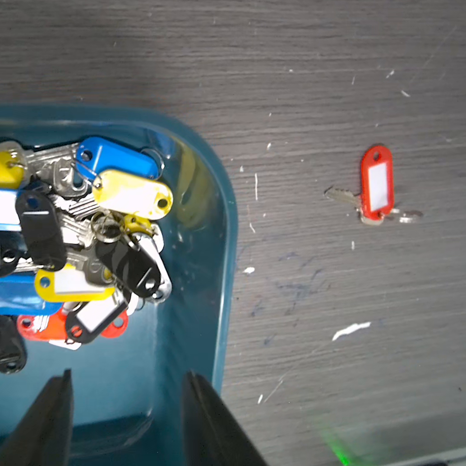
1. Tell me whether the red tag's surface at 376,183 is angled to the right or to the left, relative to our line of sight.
To the right
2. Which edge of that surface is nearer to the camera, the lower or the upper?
The upper edge
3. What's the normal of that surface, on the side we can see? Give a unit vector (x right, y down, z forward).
[0.46, 0.30, -0.84]
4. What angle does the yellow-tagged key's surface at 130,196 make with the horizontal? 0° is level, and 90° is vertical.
4°
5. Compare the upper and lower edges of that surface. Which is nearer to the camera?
The upper edge
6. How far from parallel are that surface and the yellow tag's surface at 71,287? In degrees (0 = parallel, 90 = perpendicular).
5°
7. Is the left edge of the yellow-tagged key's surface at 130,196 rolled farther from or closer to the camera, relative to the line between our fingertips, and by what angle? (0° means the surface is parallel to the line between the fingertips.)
12° closer to the camera
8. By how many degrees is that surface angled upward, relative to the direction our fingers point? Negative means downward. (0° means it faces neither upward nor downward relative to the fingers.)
12
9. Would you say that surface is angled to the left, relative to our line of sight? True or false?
False
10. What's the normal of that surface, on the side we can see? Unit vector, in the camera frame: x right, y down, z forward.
[0.52, 0.27, -0.81]
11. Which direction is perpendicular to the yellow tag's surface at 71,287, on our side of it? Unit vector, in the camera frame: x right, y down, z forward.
[0.50, 0.20, -0.85]
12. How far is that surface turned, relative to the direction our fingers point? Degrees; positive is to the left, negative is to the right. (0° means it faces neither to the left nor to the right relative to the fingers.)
-10
